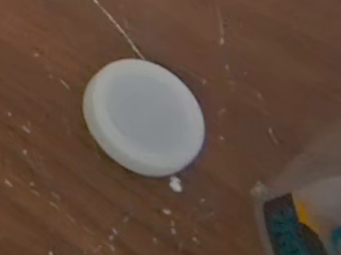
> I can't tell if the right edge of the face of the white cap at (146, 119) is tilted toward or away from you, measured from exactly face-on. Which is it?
Away.
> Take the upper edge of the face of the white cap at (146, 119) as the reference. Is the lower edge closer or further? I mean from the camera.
Closer.
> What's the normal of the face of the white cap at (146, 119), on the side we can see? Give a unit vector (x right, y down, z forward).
[0.36, -0.29, -0.89]
